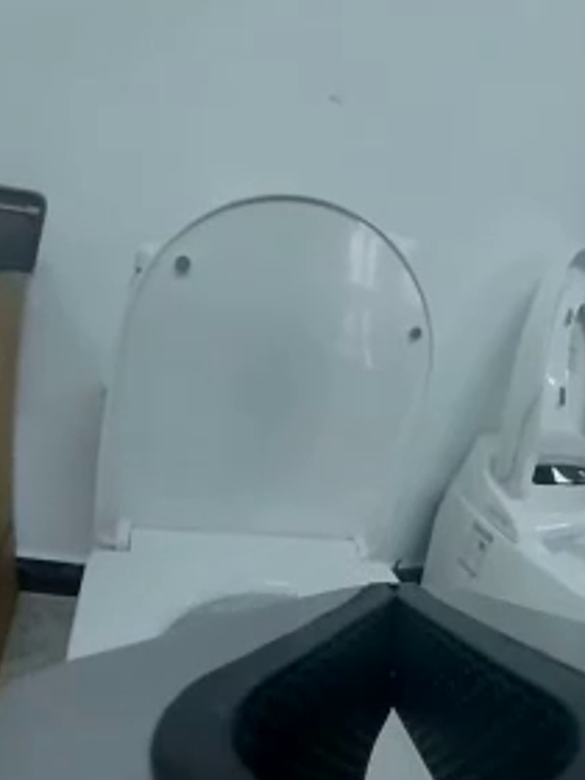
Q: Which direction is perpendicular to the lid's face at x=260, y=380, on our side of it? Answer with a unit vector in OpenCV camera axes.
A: x=0.27, y=0.26, z=-0.93
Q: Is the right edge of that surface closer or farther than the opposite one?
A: farther
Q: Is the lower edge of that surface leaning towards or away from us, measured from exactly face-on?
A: away
